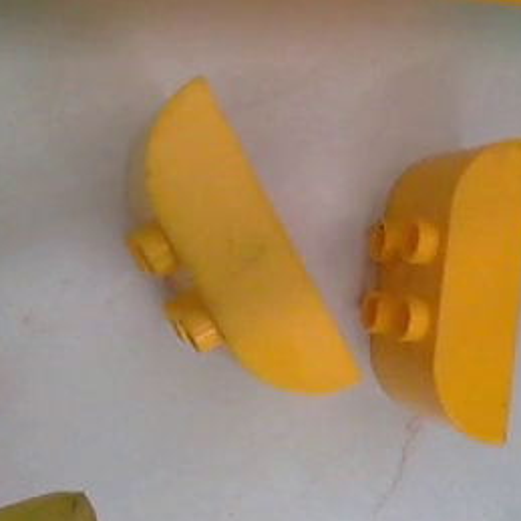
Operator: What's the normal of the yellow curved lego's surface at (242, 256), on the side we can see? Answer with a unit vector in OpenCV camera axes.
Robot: x=0.26, y=0.02, z=-0.97
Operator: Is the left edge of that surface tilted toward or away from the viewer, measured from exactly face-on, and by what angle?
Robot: 14° toward.
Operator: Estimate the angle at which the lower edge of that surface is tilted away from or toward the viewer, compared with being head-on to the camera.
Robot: 1° away.
